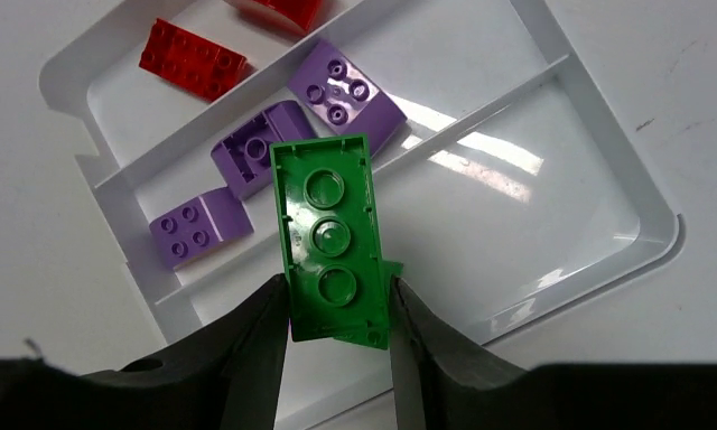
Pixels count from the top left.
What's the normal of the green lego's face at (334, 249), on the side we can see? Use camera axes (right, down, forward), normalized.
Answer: [-0.03, -0.09, -1.00]
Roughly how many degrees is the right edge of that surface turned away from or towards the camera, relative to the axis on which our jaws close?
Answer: Towards the camera by 2 degrees.
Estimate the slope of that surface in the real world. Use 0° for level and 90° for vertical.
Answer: 13 degrees.
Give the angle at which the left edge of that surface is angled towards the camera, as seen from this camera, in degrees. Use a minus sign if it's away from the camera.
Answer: -5
